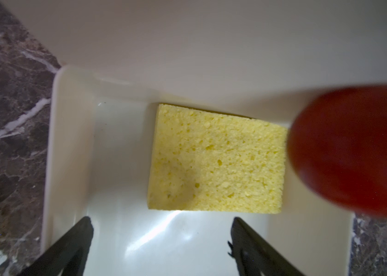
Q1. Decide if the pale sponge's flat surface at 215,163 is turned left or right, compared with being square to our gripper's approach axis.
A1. right

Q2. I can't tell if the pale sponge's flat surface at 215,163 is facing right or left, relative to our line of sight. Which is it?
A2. right

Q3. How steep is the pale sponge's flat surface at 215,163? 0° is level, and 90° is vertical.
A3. 1 degree

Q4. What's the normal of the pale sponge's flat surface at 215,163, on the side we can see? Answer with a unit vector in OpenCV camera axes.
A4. x=0.36, y=0.00, z=-0.93

